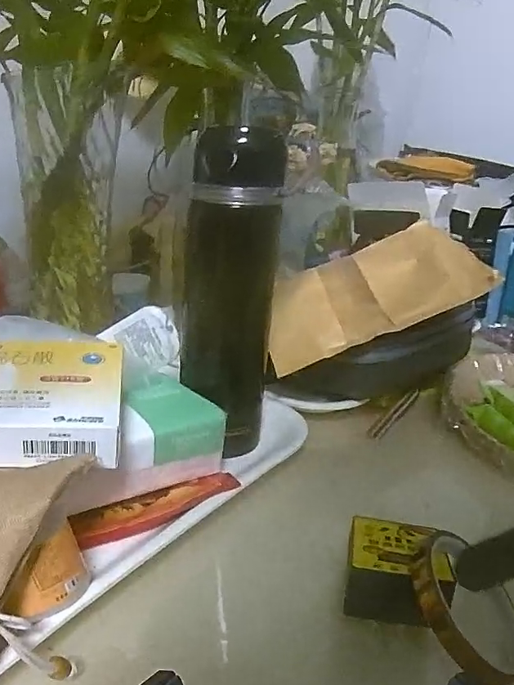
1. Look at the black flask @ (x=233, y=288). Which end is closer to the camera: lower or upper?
the upper end
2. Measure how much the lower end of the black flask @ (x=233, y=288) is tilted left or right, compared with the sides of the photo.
left by 4 deg
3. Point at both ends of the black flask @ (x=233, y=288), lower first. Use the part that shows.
(x=223, y=457) and (x=247, y=123)
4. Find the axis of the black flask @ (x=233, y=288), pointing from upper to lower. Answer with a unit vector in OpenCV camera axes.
[-0.07, 0.94, 0.33]
